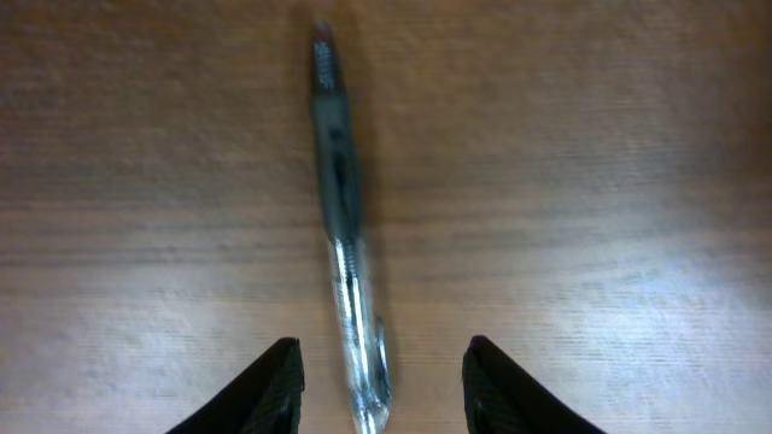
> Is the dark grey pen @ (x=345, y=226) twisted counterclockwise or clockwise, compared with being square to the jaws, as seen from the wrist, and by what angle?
counterclockwise by 6 deg
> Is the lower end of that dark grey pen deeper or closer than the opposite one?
deeper
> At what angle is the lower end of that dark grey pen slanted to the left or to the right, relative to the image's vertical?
to the right by 8 deg
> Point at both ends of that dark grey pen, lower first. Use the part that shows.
(x=374, y=433) and (x=318, y=21)
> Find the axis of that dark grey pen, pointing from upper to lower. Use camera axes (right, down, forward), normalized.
(0.09, 0.93, 0.37)
